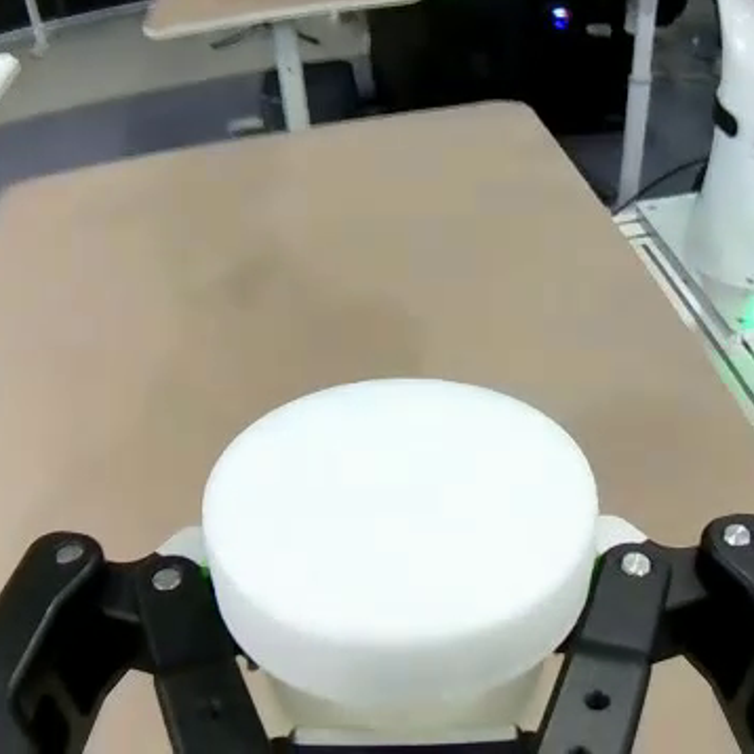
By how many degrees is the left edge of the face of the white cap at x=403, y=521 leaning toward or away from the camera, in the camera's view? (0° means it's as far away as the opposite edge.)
3 deg away from the camera.
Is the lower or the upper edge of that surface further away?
The upper edge.
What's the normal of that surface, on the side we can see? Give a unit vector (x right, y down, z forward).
(-0.06, -0.77, -0.64)
